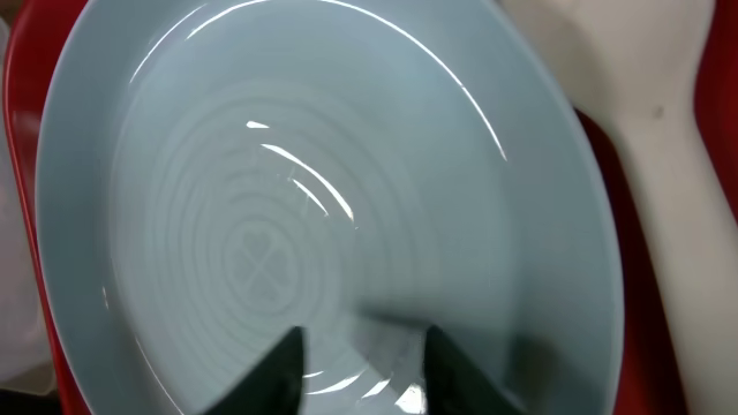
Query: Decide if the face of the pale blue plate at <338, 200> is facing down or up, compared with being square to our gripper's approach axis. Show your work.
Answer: Normal (right, down, forward): x=-0.40, y=0.11, z=-0.91
Fingers: x=0.00, y=-0.42, z=0.91
Result: up
